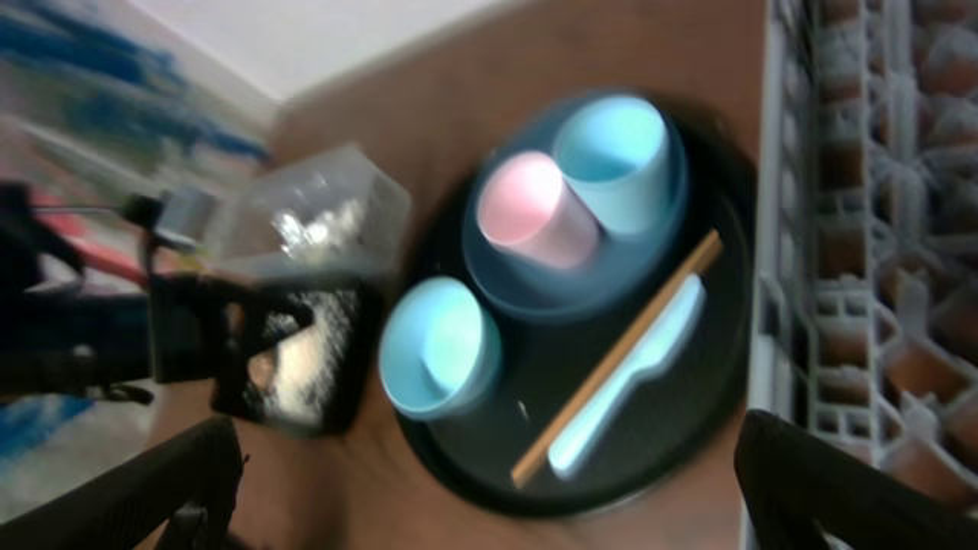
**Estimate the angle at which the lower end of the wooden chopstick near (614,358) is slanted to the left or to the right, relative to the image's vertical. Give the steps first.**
Ends: lower (511,481); upper (717,232)
Result: Left by 40°

